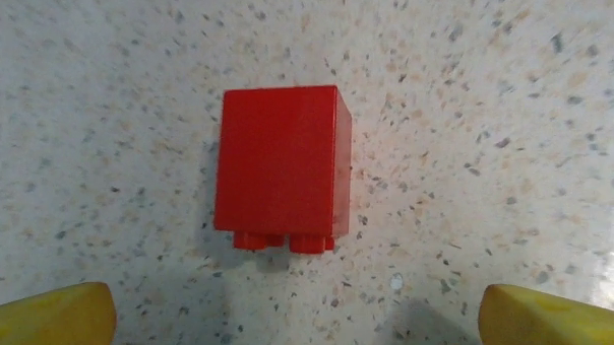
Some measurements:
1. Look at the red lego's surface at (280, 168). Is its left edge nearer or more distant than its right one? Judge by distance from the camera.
more distant
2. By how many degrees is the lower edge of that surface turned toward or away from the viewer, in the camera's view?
toward the viewer by 7°
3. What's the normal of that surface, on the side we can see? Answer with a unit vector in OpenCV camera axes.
x=-0.21, y=-0.11, z=-0.97
